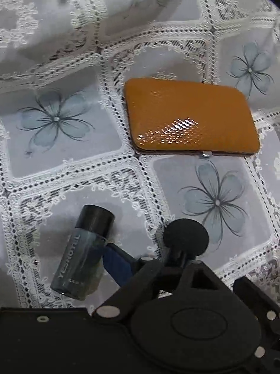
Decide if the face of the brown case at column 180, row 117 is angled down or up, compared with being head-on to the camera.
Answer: Up.
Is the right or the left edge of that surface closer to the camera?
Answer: Left.
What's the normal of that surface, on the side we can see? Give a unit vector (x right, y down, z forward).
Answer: (0.17, -0.16, -0.97)
